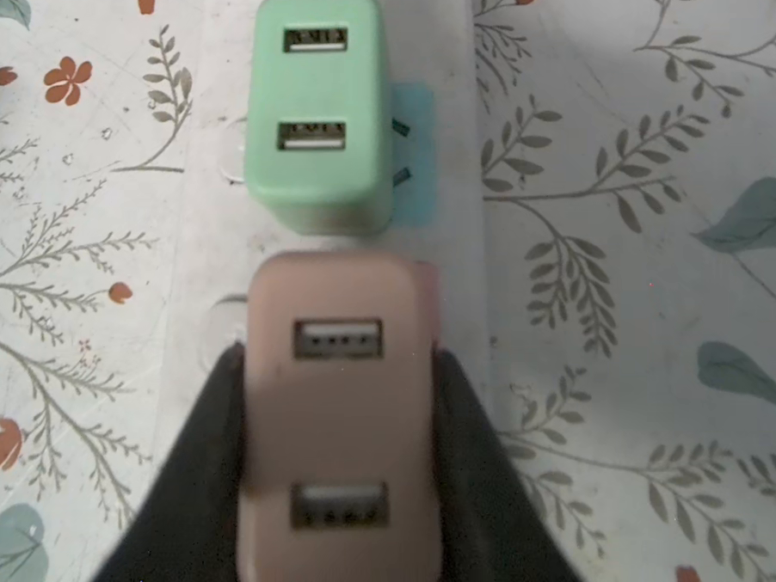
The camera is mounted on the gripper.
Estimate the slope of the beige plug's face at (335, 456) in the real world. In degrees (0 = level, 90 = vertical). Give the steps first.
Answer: Normal (right, down, forward): x=0.02, y=0.10, z=-1.00
Up: x=-0.03, y=0.01, z=-1.00
Result: 6°
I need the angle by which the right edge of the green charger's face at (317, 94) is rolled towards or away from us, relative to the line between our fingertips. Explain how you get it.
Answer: Normal (right, down, forward): x=-0.02, y=0.00, z=-1.00
Line between the fingertips: x=1.00, y=-0.02, z=0.08
Result: towards us by 6°
